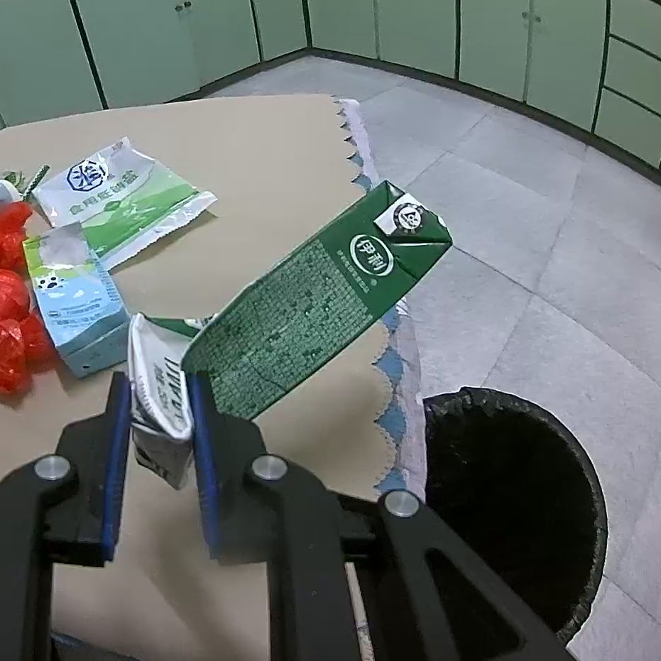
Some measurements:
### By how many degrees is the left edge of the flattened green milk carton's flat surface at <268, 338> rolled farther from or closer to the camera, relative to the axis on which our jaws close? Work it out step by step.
Normal (right, down, forward): [0.35, -0.12, -0.93]
Line between the fingertips: [0.92, -0.02, 0.38]
Result: 2° farther

